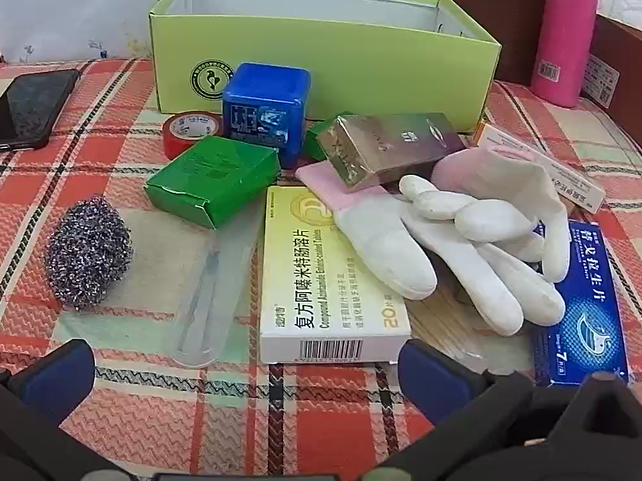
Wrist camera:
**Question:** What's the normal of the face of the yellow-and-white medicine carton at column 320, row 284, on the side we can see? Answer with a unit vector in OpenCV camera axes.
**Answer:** (0.05, -0.79, -0.62)

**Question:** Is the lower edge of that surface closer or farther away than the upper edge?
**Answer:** Closer.

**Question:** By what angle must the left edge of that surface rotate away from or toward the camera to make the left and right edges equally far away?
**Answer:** Turn it away from the camera by 5 degrees.

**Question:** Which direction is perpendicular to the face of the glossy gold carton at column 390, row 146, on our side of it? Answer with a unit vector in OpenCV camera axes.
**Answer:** (0.63, -0.41, -0.66)

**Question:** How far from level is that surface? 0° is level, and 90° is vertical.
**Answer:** 34 degrees.

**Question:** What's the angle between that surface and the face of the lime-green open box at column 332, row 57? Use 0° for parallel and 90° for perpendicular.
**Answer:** 78 degrees.

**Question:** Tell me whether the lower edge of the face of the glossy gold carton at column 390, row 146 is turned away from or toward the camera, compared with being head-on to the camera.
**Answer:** Toward the camera.

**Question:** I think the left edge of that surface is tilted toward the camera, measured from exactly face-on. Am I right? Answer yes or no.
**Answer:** Yes.

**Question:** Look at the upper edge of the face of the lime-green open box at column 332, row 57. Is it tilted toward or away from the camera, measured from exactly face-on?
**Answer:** Toward the camera.

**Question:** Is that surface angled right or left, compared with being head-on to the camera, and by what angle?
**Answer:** Right by 6 degrees.

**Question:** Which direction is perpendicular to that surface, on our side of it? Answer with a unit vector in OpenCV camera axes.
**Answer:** (0.06, 0.72, -0.69)

